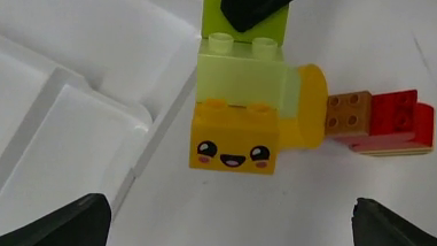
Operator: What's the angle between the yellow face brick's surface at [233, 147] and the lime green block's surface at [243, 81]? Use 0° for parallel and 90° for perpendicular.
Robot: 8°.
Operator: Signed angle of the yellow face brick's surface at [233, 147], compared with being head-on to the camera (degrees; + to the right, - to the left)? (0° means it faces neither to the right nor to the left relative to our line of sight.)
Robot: -3
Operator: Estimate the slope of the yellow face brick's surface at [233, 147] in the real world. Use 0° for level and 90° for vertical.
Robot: 41°.
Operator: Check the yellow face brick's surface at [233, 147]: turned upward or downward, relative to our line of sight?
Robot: Downward.
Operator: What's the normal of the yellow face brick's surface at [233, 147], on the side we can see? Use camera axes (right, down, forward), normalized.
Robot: x=-0.08, y=0.39, z=-0.92
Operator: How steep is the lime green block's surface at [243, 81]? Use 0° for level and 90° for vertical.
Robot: 33°.
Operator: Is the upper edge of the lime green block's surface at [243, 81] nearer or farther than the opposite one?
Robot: Nearer.
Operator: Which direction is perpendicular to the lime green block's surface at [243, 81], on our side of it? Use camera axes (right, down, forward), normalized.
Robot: x=-0.04, y=0.26, z=-0.96
